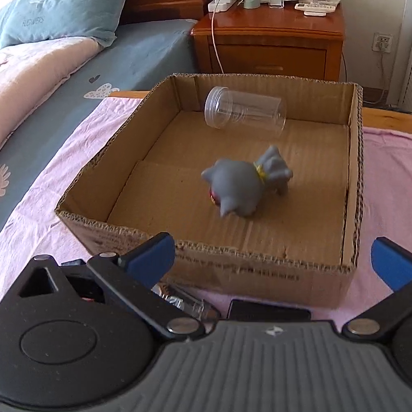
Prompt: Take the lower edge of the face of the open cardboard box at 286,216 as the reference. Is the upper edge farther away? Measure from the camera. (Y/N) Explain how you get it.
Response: Normal (right, down, forward): (-0.19, -0.63, -0.76)
Result: Y

